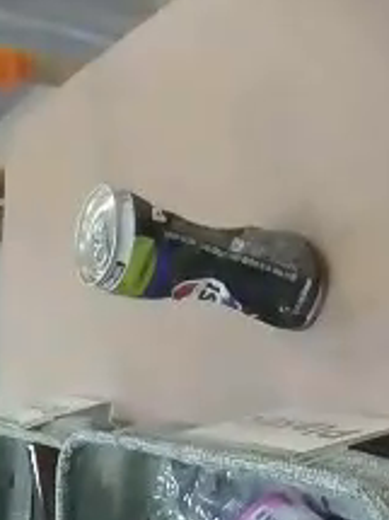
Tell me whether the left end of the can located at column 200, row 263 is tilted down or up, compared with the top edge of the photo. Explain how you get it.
Ends: left column 75, row 240; right column 325, row 292
Result: up

